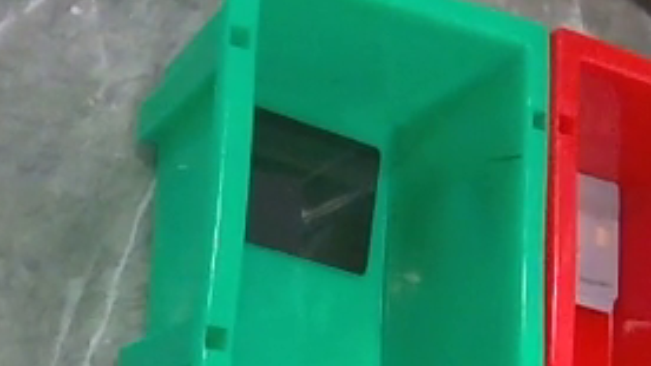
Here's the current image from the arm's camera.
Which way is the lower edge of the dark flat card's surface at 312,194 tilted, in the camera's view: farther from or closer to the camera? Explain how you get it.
Normal (right, down, forward): (0.51, -0.26, -0.82)
Result: Closer

